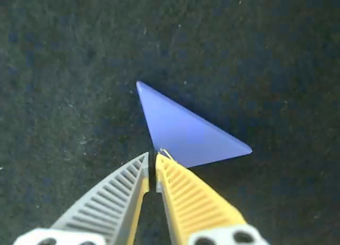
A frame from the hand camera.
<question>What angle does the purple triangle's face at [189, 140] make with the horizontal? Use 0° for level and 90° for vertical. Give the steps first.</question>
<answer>Normal (right, down, forward): (-0.08, 0.42, -0.90)
Up: (0.06, 0.34, -0.94)
Result: 9 degrees</answer>
